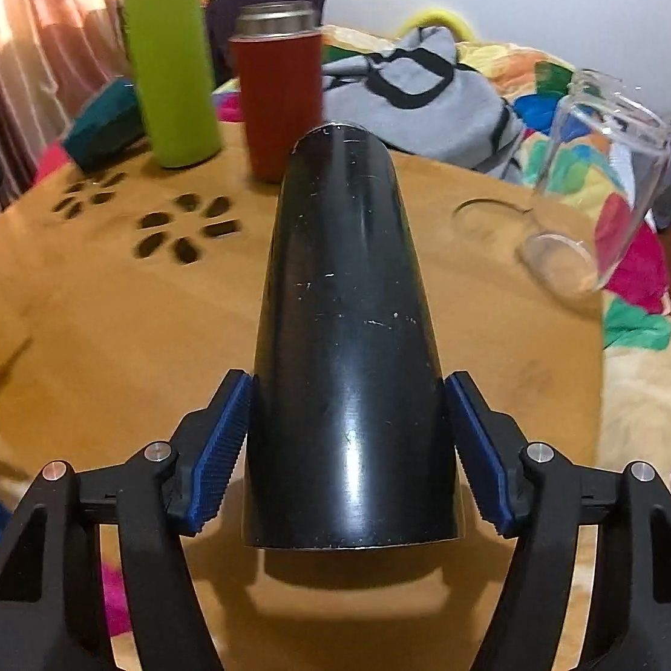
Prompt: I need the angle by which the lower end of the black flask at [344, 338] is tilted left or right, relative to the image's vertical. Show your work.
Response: Ends: lower [361, 551]; upper [327, 123]
Result: right by 5 deg

